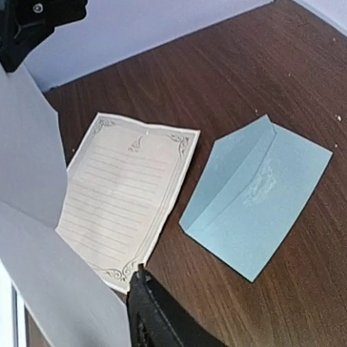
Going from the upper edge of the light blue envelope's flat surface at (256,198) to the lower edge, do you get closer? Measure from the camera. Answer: Yes
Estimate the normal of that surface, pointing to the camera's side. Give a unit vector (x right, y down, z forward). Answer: x=-0.12, y=-0.56, z=-0.82
